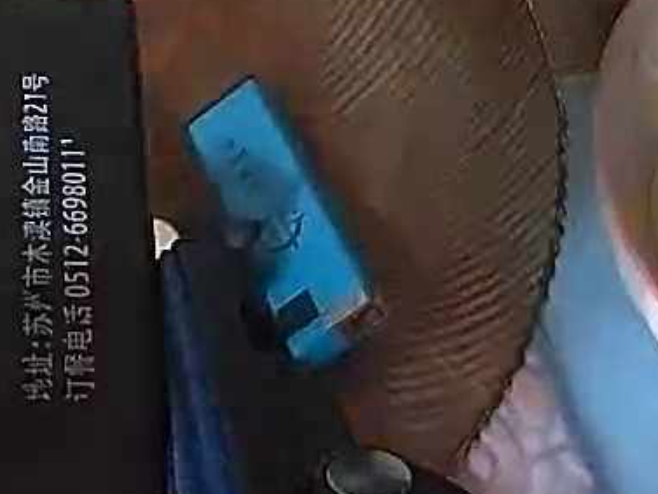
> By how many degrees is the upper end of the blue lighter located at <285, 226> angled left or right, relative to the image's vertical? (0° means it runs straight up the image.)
27° left
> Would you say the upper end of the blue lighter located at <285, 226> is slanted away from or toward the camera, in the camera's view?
away
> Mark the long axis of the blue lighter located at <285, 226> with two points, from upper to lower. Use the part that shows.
<218, 96> and <351, 356>
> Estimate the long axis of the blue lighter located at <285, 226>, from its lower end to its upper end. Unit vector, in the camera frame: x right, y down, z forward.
(-0.39, -0.70, 0.60)
